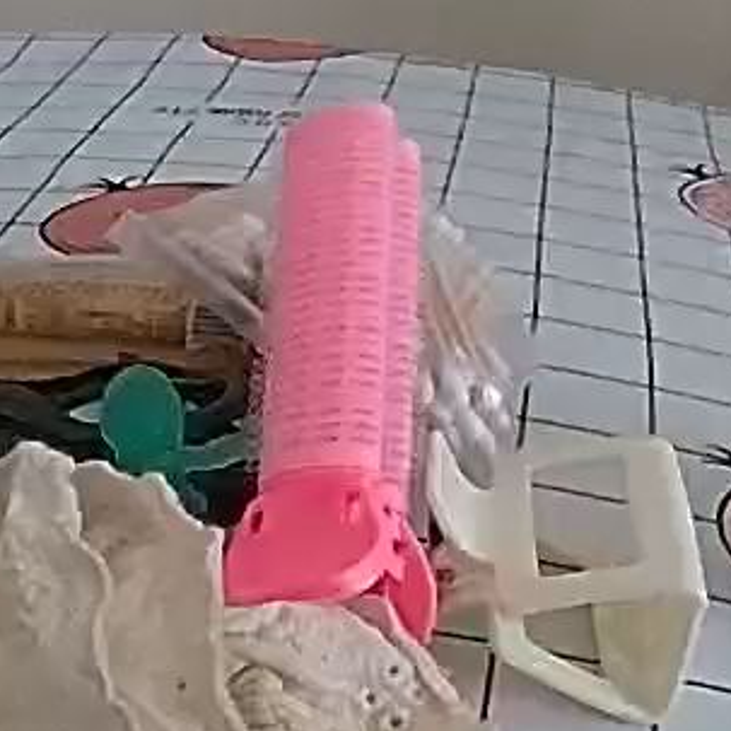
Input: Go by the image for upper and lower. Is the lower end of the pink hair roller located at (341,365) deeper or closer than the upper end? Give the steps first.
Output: Ends: lower (315,632); upper (368,102)
Axis, upper to lower (right, down, forward): [-0.07, 0.83, -0.56]
Result: Closer.
